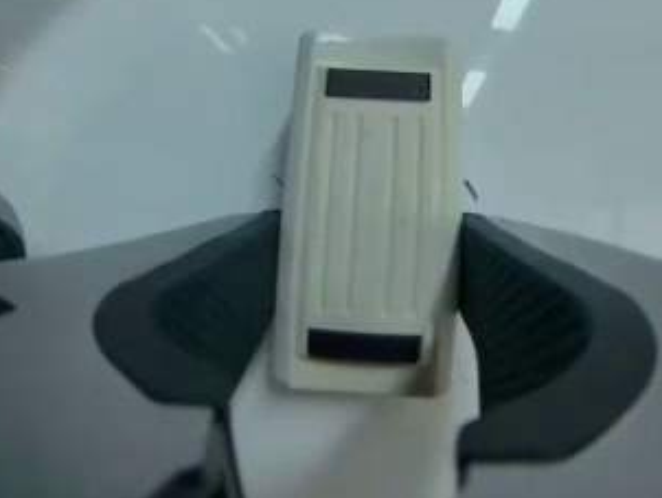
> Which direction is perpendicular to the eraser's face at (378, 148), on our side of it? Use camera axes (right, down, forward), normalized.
x=-0.12, y=0.22, z=-0.97
